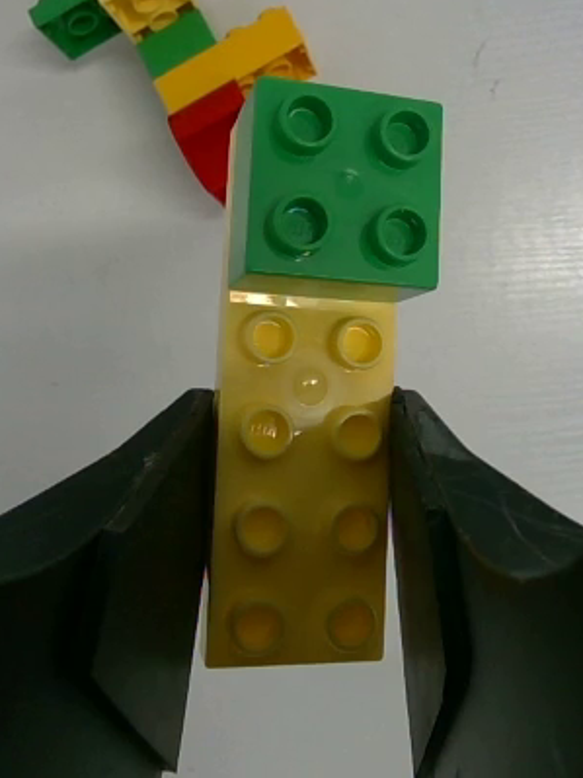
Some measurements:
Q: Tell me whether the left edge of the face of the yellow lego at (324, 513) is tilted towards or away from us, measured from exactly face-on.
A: towards us
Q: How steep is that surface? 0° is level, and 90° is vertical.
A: 16 degrees
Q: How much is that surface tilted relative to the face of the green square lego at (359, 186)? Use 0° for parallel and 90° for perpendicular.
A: 3 degrees
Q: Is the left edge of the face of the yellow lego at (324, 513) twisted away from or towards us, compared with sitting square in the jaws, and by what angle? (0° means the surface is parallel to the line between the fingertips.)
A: 11 degrees towards us
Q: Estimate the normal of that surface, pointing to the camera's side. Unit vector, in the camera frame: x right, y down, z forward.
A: [0.14, 0.02, -0.99]
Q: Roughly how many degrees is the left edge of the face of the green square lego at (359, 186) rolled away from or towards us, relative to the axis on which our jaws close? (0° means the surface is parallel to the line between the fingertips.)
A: 14 degrees towards us
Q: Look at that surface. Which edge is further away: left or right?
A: the right edge
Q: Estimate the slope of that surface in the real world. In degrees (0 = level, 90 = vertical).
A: 18 degrees
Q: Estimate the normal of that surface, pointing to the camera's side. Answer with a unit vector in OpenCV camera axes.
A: [0.19, 0.05, -0.98]
